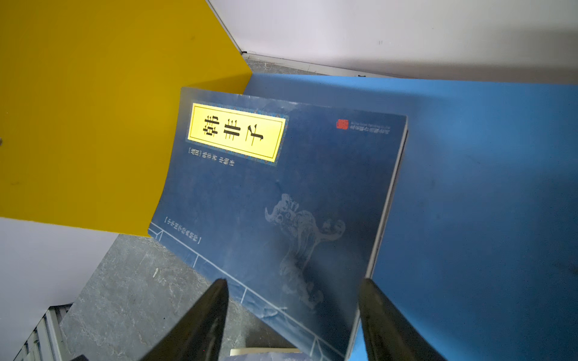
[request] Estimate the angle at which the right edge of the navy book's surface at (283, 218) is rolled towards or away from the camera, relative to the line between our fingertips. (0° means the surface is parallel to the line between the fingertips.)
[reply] Towards by 28 degrees.
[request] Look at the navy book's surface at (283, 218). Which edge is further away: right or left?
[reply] Left.
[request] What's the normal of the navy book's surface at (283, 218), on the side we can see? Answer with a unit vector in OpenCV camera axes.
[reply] [-0.48, -0.19, -0.86]
